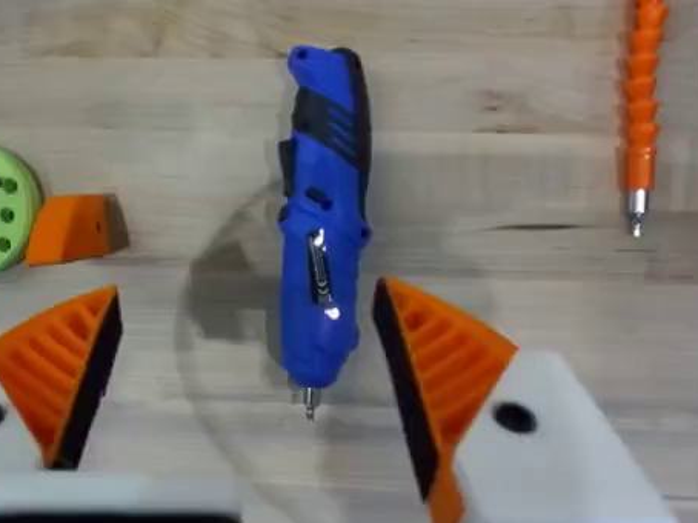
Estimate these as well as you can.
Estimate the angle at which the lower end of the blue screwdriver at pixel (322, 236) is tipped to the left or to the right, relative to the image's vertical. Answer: Left by 3 degrees
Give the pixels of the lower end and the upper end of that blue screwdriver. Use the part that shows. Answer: (311, 419) and (333, 46)
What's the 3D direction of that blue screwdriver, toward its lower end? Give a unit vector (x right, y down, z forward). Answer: x=-0.06, y=1.00, z=0.01
